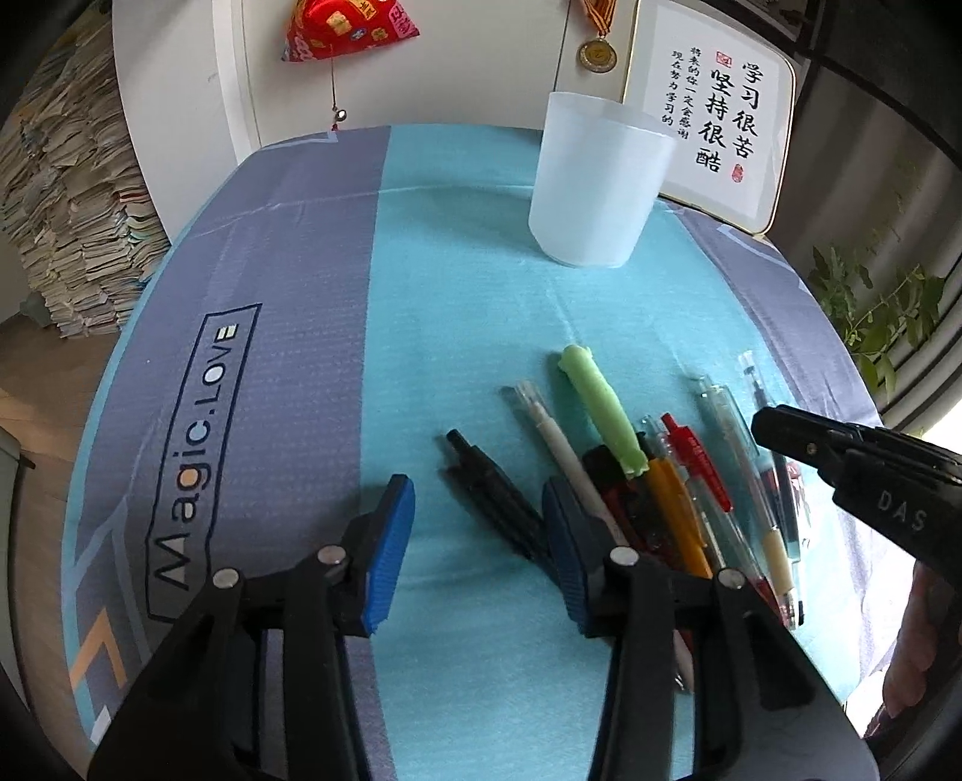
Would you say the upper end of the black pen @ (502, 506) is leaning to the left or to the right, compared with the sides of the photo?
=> left
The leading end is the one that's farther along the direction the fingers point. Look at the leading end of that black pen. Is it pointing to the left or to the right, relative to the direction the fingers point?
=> left
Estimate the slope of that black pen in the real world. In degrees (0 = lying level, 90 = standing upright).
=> 0 degrees
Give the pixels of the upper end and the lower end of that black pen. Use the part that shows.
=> (446, 433) and (559, 577)
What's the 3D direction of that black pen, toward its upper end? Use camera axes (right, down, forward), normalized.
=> [-0.59, -0.71, 0.38]
